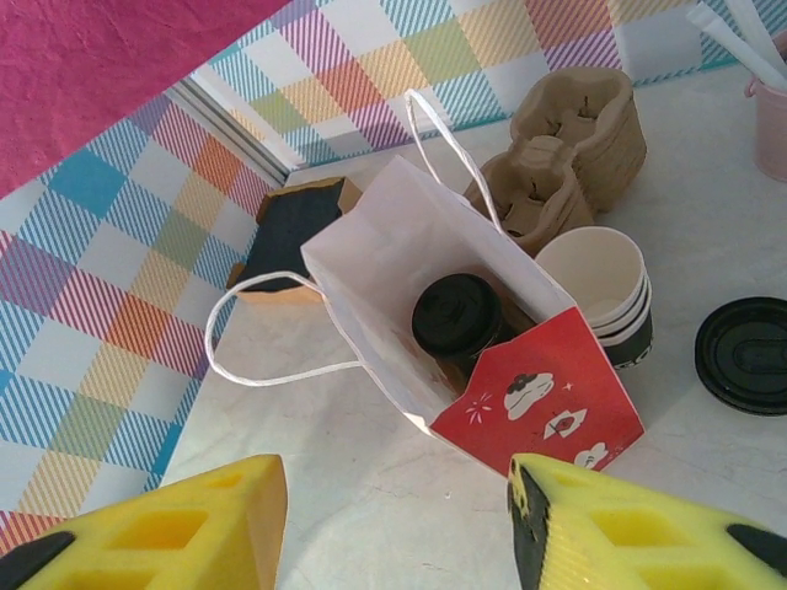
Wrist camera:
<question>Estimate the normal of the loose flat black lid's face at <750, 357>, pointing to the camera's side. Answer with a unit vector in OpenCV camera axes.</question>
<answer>x=-0.53, y=-0.34, z=-0.78</answer>
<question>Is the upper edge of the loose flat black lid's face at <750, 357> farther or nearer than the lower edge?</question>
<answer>farther</answer>
